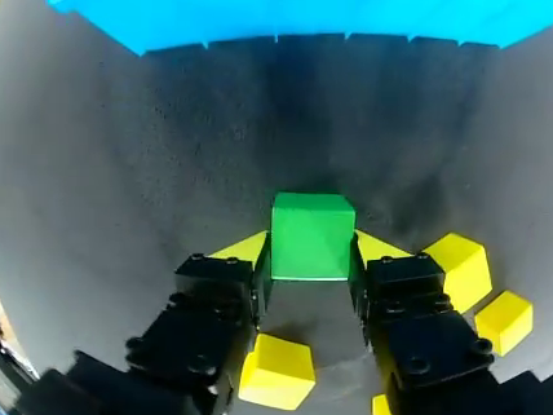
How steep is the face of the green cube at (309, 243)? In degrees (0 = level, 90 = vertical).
7°
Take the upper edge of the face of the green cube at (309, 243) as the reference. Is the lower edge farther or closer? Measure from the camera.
farther
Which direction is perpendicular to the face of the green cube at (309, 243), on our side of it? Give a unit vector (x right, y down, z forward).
x=-0.09, y=0.07, z=-0.99
